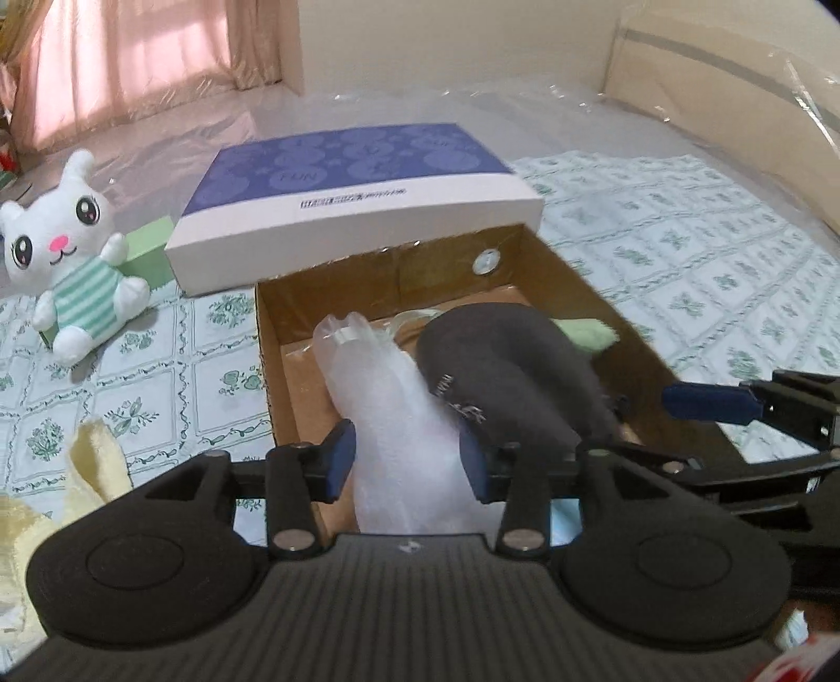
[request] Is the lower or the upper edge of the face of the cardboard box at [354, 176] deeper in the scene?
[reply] upper
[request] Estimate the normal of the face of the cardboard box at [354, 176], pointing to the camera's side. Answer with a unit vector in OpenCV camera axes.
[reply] x=0.02, y=-0.67, z=-0.74
